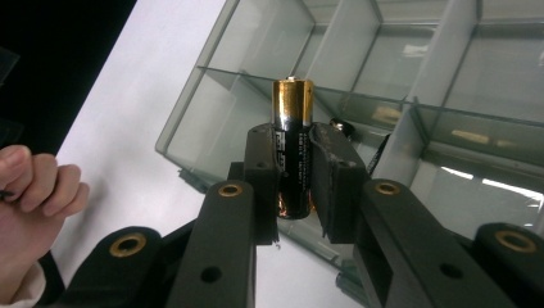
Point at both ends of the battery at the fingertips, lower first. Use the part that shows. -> (295, 218) and (292, 77)
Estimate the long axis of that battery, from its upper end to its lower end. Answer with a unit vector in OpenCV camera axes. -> (0.05, 0.95, 0.31)
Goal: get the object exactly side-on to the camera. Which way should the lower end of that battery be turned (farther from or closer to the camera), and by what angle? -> Turn it closer to the camera by 18 degrees.
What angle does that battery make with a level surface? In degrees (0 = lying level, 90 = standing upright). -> 33 degrees.
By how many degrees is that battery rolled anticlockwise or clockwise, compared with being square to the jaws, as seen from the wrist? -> Anticlockwise by 3 degrees.
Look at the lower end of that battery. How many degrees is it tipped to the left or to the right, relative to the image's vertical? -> To the right by 1 degree.
